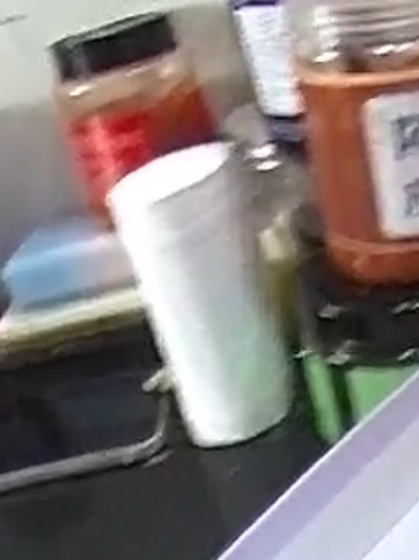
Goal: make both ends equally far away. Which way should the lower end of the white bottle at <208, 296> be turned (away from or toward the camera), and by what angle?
turn it 28° toward the camera
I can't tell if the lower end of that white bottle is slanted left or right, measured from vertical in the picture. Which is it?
right
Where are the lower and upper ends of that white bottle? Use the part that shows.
<251, 439> and <163, 155>
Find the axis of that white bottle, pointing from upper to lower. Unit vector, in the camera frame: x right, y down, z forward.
x=0.25, y=0.86, z=0.45
